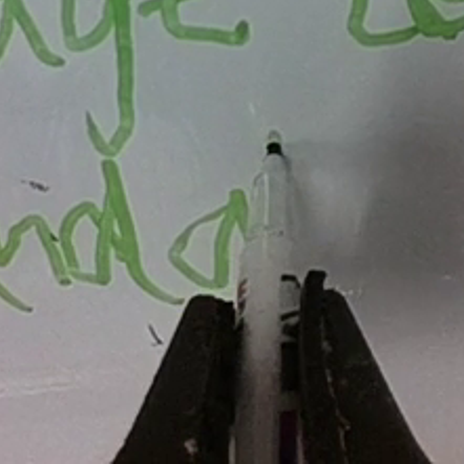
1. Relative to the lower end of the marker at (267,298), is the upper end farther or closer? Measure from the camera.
Farther
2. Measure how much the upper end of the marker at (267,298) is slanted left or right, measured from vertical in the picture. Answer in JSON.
{"direction": "right", "degrees": 1}
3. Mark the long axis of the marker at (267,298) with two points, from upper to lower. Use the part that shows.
(270,133) and (262,463)
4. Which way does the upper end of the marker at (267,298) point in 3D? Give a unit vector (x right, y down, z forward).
[0.06, -0.47, 0.88]
